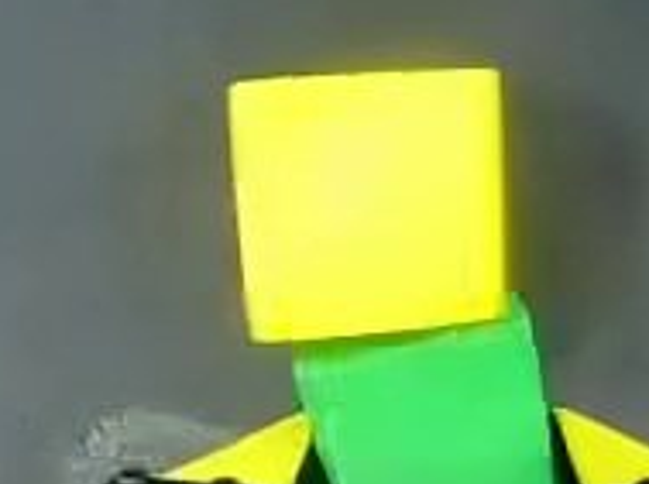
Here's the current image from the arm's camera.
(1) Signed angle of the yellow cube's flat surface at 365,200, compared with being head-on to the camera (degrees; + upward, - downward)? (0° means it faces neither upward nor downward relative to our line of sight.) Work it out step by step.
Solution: Normal (right, down, forward): [-0.02, 0.22, -0.98]
Result: -9
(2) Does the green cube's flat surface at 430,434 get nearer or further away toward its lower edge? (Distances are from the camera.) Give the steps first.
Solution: Normal (right, down, forward): [-0.07, 0.08, -0.99]
Result: Further away.
